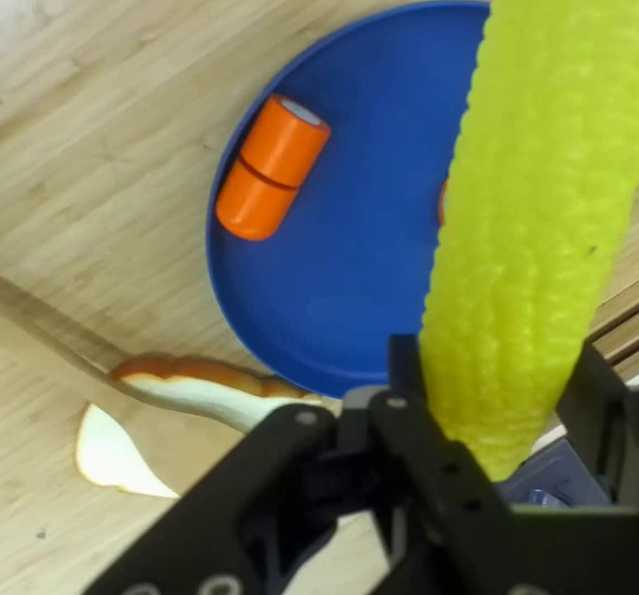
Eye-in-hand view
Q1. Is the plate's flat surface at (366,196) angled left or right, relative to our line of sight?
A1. Right

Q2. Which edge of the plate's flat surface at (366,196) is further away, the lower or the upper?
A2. The lower edge

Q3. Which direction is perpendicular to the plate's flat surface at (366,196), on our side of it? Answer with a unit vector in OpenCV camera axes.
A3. [0.23, 0.60, -0.77]

